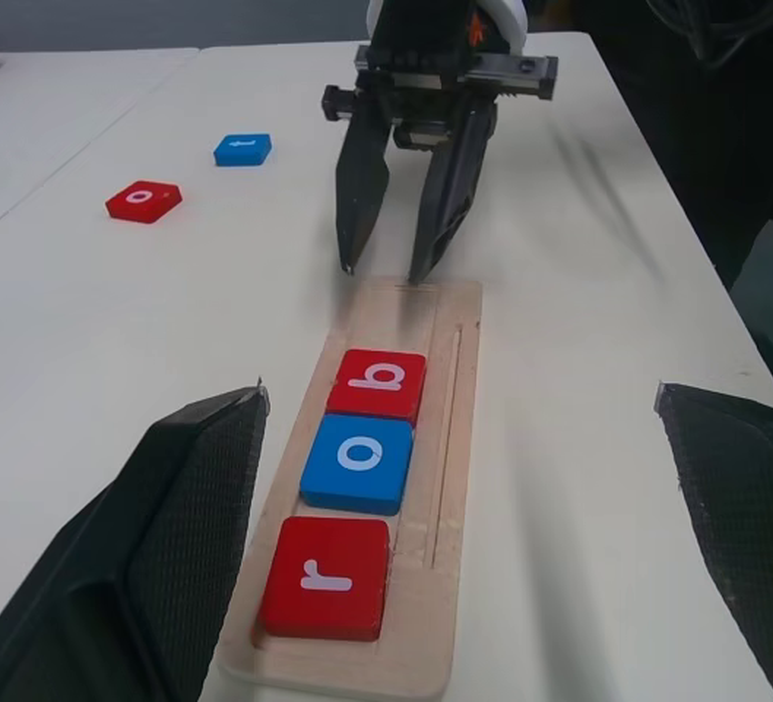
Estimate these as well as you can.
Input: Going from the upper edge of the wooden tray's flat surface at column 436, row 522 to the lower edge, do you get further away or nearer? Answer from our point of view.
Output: nearer
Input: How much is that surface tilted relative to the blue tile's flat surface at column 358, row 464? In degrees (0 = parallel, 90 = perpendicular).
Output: 0 deg
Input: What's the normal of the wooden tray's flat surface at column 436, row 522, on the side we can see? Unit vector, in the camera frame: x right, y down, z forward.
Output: [-0.05, -0.74, -0.67]
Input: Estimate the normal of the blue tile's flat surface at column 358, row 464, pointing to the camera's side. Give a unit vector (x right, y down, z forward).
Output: [-0.06, -0.75, -0.66]
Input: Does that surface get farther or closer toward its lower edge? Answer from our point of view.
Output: closer
